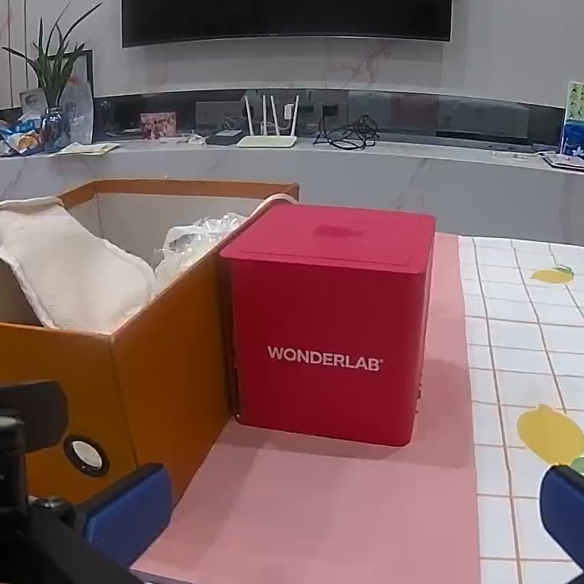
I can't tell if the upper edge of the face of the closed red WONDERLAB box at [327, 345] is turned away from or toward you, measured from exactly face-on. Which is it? toward
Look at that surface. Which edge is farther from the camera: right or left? left
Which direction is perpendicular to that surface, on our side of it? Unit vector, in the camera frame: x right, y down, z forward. x=-0.26, y=0.40, z=-0.88
